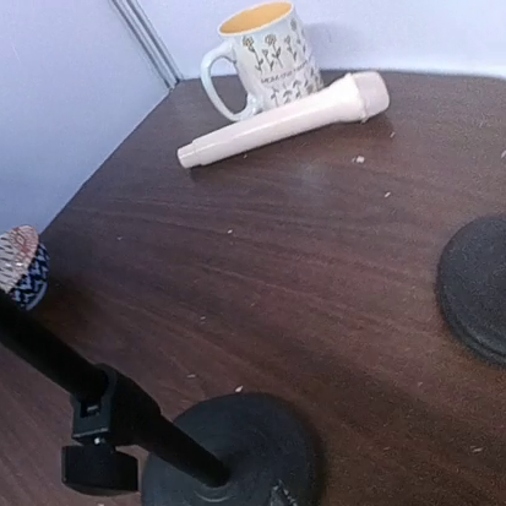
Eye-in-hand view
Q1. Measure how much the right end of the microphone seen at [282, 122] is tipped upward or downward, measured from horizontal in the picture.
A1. up by 20 deg

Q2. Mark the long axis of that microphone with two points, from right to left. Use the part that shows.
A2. [386, 87] and [179, 161]

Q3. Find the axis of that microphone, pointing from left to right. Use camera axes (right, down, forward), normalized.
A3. x=0.93, y=-0.25, z=-0.27

